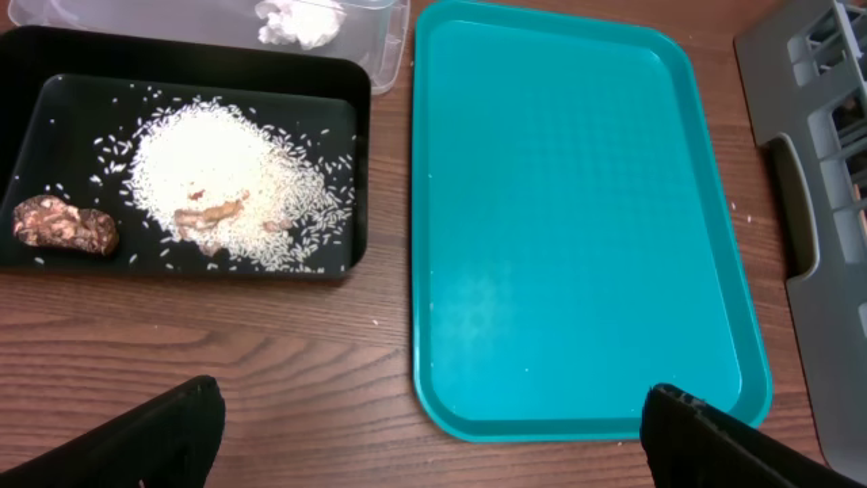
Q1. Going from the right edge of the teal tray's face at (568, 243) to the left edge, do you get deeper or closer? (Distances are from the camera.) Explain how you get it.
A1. Normal (right, down, forward): (0.18, -0.33, -0.93)
Result: Closer

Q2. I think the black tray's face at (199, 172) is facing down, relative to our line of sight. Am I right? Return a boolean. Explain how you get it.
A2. Normal (right, down, forward): (0.19, -0.33, -0.93)
Result: False

